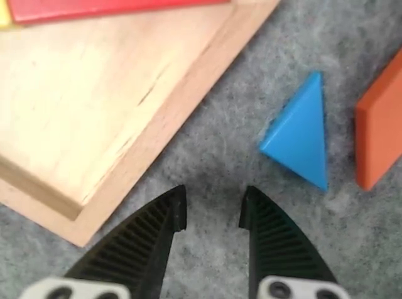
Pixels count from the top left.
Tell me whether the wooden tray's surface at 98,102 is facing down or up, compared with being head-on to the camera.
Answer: Down.
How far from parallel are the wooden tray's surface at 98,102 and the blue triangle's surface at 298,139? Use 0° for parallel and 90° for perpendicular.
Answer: 2°.
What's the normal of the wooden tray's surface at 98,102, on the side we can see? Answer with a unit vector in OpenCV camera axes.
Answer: (0.03, 0.32, -0.95)
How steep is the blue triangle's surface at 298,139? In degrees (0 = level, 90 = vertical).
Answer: 2°.
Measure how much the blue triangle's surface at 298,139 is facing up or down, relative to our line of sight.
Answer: 19° down.
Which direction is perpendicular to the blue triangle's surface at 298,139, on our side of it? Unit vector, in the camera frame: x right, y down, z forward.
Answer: (0.01, 0.34, -0.94)
